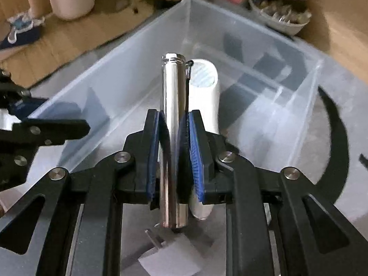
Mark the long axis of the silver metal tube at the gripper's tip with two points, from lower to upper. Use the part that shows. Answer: 167,228 and 176,53
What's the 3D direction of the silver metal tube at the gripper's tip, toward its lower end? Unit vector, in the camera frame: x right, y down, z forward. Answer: x=-0.04, y=0.99, z=-0.10
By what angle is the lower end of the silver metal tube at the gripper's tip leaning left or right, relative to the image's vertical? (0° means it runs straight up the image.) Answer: 3° left
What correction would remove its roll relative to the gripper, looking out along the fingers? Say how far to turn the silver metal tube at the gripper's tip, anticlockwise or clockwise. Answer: Turn it 4° anticlockwise
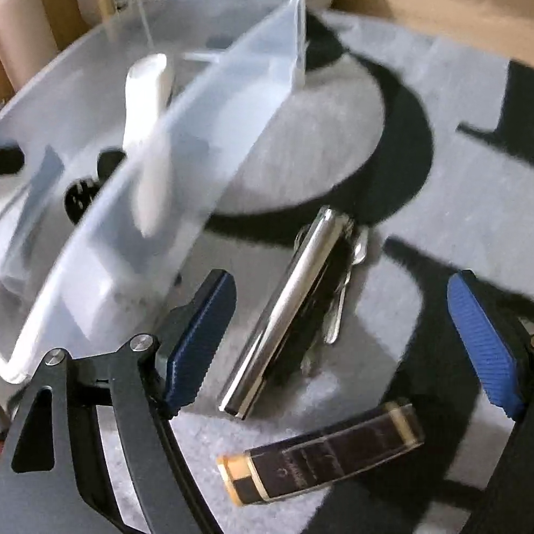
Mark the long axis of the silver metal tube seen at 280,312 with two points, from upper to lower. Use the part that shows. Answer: 335,209 and 226,413
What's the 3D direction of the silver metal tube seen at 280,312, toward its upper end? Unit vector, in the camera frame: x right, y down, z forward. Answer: x=0.49, y=-0.84, z=0.23
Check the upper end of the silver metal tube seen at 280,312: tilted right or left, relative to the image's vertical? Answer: Right
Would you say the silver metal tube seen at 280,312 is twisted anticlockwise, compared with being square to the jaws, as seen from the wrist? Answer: No
